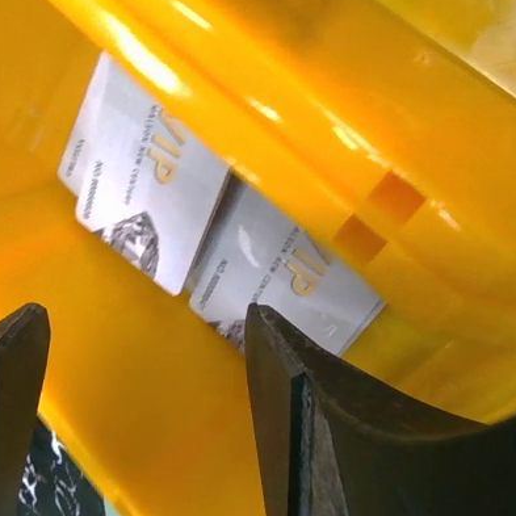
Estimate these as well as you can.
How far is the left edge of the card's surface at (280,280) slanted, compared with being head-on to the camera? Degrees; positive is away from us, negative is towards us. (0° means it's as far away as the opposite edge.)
27
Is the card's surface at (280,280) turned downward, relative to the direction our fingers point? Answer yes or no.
no
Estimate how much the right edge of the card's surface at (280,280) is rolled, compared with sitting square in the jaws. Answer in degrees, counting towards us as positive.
36
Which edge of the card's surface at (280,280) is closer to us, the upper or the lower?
the upper edge
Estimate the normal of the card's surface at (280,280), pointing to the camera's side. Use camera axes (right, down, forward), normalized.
[-0.45, 0.34, -0.82]
